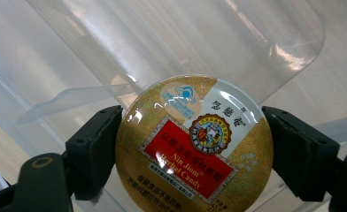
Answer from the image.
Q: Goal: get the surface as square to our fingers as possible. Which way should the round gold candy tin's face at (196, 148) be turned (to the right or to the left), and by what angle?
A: Turn it right by 2°.
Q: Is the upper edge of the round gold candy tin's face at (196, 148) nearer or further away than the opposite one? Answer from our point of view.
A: Nearer.
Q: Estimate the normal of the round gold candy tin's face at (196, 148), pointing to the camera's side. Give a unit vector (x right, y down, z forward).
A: (-0.02, 0.07, -1.00)
